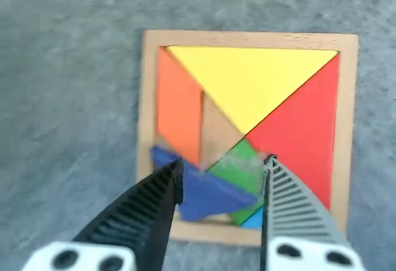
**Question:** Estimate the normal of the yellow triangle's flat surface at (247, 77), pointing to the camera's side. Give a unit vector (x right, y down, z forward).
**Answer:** (-0.11, -0.01, -0.99)

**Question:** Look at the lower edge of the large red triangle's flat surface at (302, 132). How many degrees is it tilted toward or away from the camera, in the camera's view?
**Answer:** away from the camera by 1 degree

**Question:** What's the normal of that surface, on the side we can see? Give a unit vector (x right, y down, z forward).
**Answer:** (-0.09, 0.03, -1.00)

